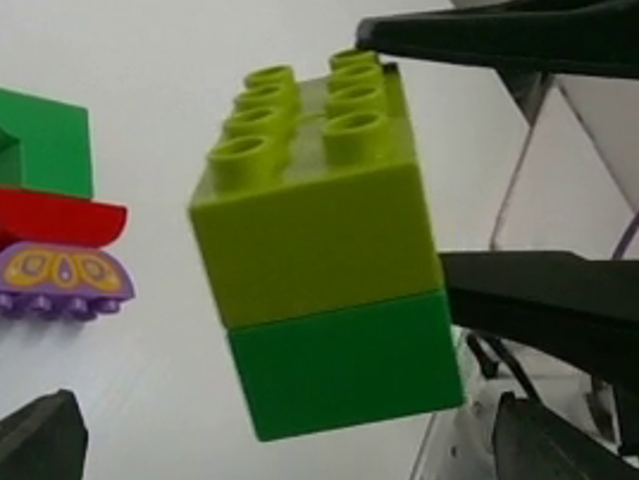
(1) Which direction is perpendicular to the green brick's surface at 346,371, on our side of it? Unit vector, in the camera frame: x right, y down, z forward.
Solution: (-0.04, 0.37, -0.93)
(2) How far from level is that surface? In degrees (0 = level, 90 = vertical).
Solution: 62 degrees
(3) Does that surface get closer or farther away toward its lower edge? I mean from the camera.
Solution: farther away
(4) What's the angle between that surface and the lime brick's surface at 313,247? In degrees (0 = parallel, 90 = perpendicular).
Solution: 0 degrees
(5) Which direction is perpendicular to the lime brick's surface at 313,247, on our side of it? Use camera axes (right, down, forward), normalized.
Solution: (-0.04, 0.38, -0.93)
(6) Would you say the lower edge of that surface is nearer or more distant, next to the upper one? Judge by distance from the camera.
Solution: more distant
